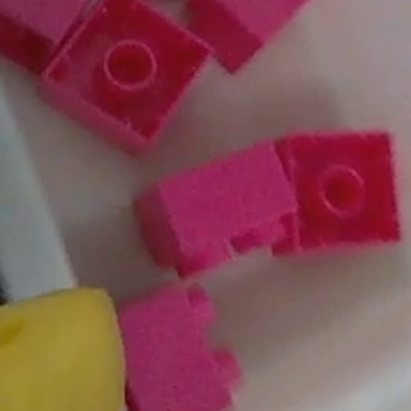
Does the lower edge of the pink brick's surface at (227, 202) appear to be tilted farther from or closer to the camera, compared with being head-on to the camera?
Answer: Closer to the camera
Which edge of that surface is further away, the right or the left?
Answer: The right edge
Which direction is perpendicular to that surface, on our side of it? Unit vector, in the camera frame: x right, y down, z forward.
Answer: (0.26, -0.18, -0.95)
